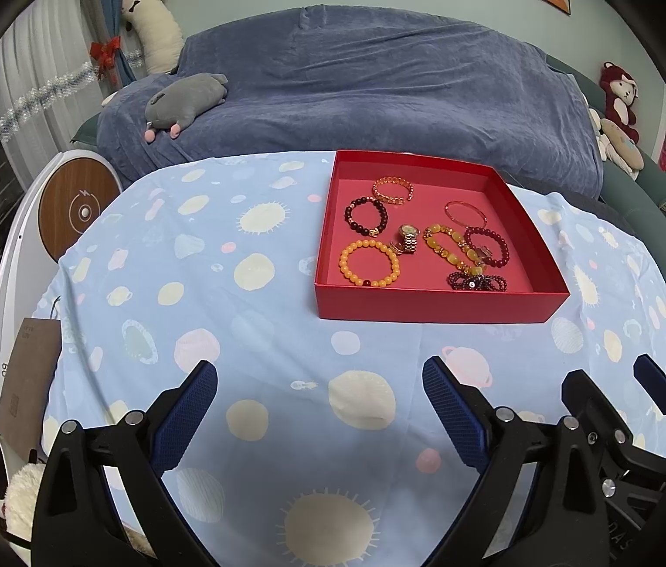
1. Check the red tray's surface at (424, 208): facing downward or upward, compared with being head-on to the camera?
Up.
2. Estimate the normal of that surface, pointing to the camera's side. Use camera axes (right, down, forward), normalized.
(-0.03, -0.62, -0.78)
